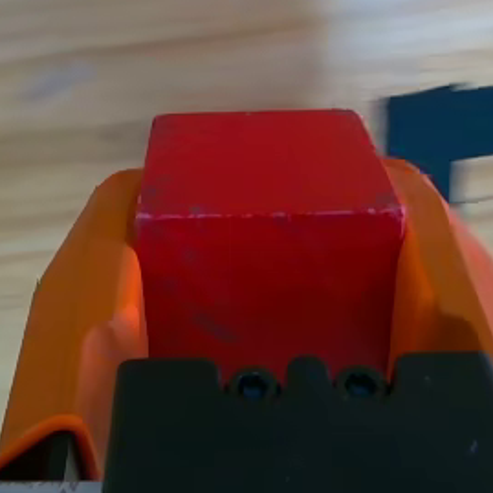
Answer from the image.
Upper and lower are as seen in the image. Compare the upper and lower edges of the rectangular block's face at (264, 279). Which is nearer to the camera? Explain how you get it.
Normal (right, down, forward): (0.06, 0.56, -0.83)
Result: The upper edge

